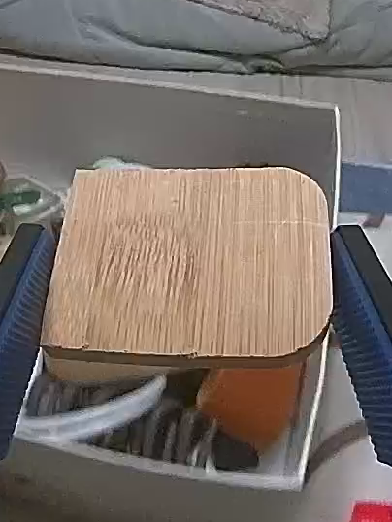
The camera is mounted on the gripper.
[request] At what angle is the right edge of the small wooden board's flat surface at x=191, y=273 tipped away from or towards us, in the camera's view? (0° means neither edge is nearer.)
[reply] 2° towards us
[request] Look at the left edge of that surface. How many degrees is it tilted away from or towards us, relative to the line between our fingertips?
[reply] 2° away from us
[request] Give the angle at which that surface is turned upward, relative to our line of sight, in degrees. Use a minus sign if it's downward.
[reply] 24
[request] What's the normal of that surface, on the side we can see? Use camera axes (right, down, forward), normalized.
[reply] x=-0.03, y=-0.42, z=-0.91
